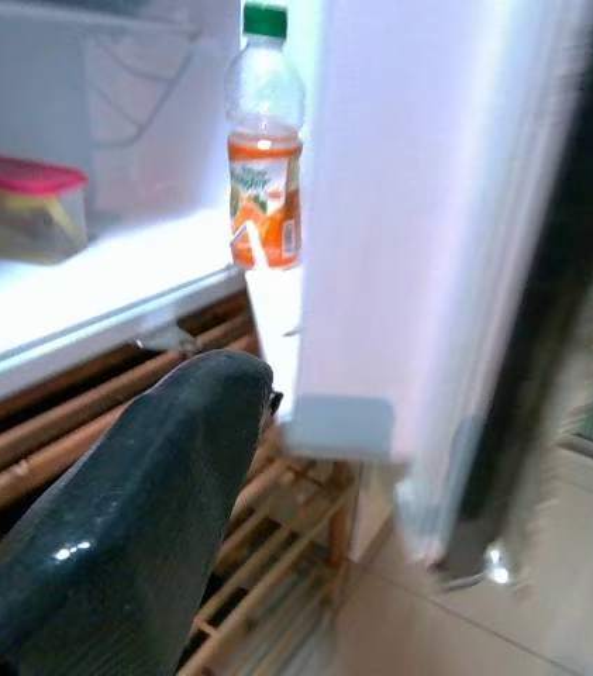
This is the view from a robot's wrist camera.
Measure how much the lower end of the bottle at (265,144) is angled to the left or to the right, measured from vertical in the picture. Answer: 1° right
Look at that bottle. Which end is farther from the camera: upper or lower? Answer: lower
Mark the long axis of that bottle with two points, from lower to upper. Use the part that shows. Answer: (266,268) and (264,4)
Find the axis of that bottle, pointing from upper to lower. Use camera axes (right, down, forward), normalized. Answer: (-0.01, 0.86, 0.52)
